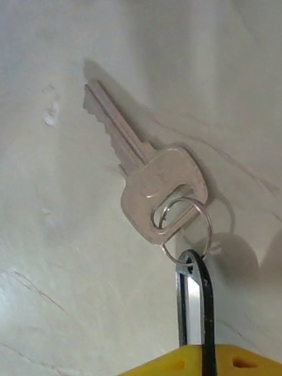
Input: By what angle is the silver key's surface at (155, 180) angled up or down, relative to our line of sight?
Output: 2° down.
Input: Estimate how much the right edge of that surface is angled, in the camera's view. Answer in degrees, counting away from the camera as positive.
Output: -43
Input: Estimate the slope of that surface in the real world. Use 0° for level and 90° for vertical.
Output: 5°.
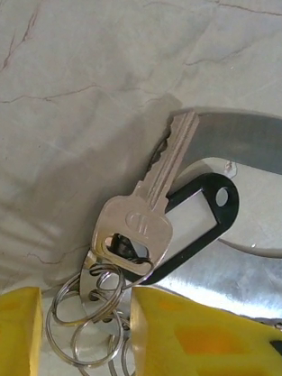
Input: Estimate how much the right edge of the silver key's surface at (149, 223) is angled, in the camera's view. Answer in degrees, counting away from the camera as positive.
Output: 24
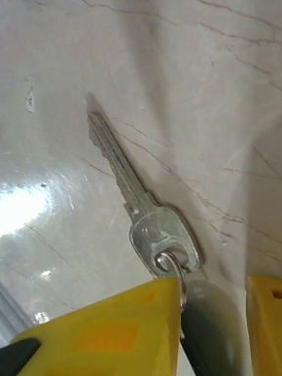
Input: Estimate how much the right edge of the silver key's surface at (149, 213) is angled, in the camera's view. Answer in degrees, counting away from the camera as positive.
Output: -49
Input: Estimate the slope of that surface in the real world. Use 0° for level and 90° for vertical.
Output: 7°.
